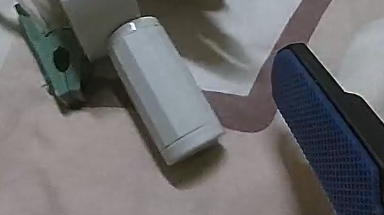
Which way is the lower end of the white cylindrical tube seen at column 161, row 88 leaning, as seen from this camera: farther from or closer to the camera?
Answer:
Closer
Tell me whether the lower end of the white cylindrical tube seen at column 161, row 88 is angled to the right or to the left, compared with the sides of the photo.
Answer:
Right
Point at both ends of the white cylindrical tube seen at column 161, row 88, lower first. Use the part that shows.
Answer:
column 195, row 153 and column 127, row 22
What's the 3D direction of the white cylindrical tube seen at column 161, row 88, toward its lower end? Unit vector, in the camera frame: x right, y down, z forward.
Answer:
x=0.47, y=0.87, z=-0.15
